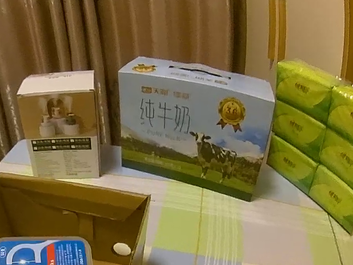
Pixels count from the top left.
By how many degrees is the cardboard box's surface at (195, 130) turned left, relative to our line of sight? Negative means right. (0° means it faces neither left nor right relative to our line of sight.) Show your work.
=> Normal (right, down, forward): (-0.21, 0.39, -0.90)
Result: 10
